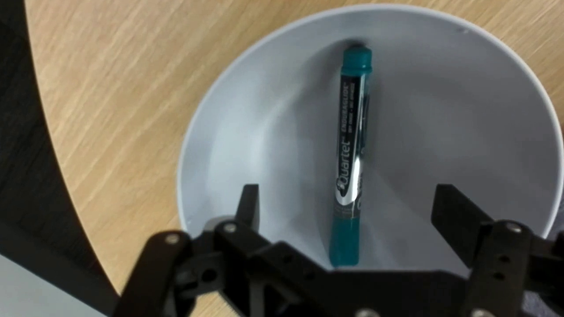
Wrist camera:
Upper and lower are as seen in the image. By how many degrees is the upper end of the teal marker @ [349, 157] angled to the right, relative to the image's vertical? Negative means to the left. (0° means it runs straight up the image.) 4
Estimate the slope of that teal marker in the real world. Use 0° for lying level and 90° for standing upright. 3°
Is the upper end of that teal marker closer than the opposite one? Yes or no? yes
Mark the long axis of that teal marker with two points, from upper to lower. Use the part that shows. [357, 45] and [342, 267]
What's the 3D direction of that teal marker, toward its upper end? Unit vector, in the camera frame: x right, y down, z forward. (-0.02, -0.92, -0.40)
